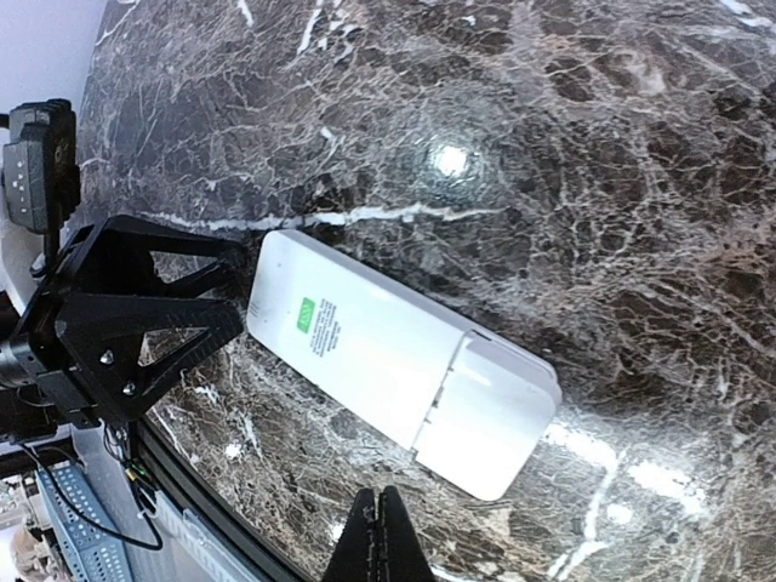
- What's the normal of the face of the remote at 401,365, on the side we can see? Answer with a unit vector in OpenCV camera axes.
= [-0.52, 0.09, -0.85]
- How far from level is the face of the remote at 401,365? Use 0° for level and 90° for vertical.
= 1°
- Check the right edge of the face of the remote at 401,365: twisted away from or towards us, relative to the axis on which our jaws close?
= Towards
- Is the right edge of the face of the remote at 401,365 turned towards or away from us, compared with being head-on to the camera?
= Towards
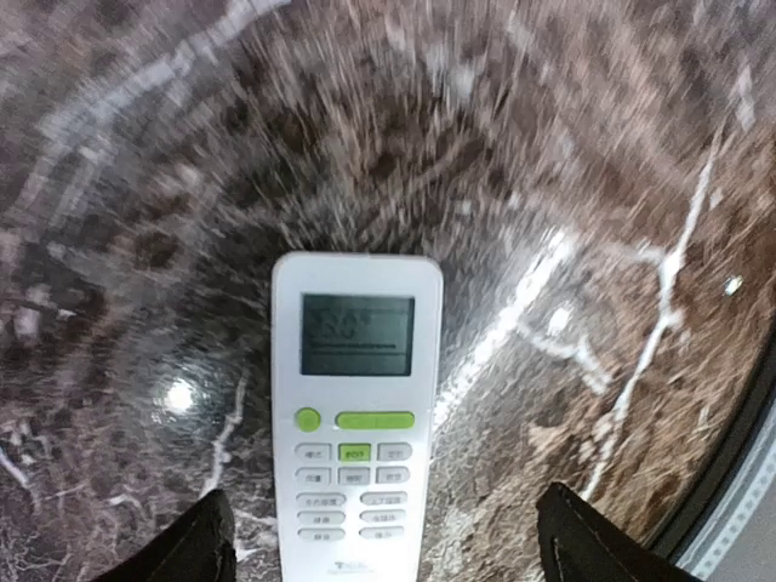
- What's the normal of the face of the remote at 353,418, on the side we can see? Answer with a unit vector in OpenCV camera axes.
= [0.17, 0.04, -0.99]
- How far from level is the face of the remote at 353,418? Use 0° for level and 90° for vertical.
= 1°
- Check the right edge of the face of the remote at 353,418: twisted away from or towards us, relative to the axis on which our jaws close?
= Away
